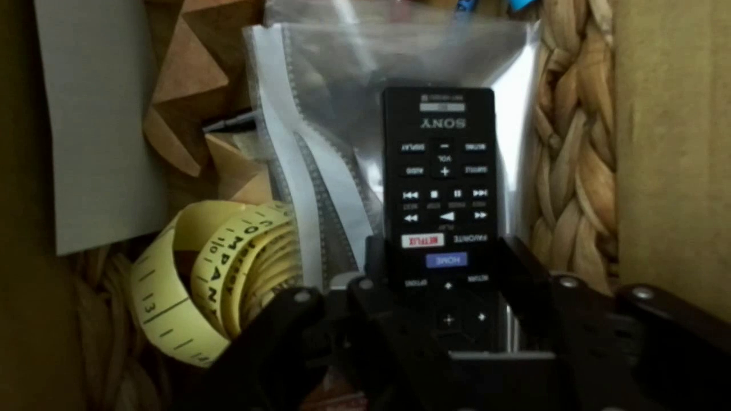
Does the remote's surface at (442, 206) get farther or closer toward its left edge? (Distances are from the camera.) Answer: closer
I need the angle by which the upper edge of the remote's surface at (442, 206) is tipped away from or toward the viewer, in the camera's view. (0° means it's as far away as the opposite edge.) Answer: away from the viewer by 2 degrees
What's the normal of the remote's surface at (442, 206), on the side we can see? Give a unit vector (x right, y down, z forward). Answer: (0.20, -0.03, -0.98)
